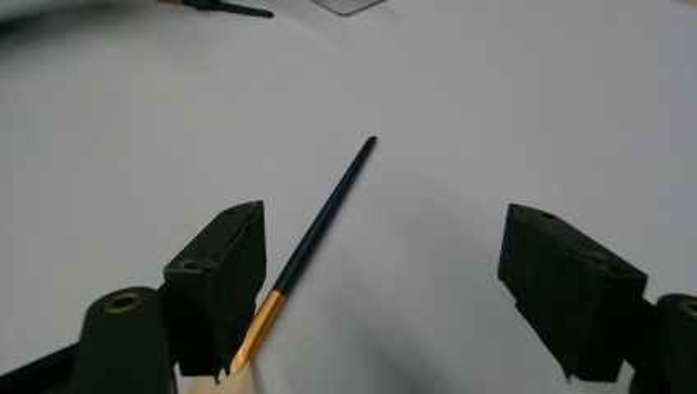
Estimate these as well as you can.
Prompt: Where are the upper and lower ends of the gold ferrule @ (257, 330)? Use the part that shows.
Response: (278, 292) and (235, 373)

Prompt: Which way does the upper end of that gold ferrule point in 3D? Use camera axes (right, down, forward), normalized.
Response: [0.38, -0.76, 0.54]

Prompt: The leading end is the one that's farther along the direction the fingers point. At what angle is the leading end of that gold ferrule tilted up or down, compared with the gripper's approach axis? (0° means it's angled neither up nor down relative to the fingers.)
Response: Up by 37 degrees

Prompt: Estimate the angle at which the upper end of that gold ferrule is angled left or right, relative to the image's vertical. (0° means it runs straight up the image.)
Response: Right by 28 degrees

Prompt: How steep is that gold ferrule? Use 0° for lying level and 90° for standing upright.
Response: 1 degree

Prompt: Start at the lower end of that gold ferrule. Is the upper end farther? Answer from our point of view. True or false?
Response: True

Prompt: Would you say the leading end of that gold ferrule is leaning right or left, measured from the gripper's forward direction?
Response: Right

